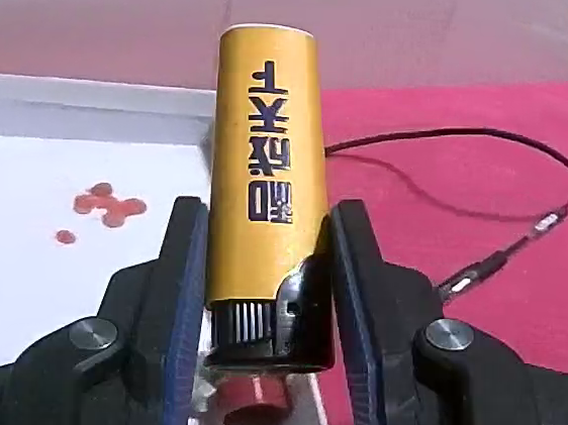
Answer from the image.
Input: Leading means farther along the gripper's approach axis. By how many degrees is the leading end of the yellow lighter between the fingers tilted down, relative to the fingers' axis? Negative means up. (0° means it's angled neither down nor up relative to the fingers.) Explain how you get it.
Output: Ends: upper <263, 25>; lower <272, 371>
Axis, lower to upper (right, down, forward): x=-0.04, y=-0.92, z=0.40
Fingers: x=-0.04, y=-0.47, z=0.88
Result: -38
